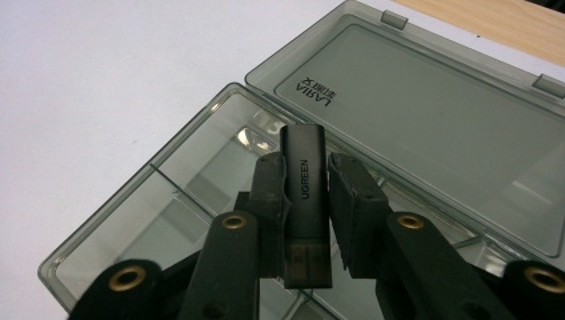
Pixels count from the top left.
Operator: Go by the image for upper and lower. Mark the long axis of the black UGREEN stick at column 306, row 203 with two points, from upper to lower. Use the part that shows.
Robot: column 305, row 124 and column 307, row 288
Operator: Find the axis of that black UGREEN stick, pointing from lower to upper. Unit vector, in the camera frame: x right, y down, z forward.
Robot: [0.02, -0.90, 0.43]
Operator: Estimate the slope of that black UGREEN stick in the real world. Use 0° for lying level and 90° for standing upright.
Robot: 1 degree
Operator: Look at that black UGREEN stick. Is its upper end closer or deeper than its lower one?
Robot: deeper
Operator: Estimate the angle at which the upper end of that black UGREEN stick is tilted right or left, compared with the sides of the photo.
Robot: left by 1 degree
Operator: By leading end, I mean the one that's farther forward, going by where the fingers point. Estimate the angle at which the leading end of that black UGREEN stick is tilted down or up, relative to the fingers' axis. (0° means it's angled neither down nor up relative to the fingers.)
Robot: up by 48 degrees
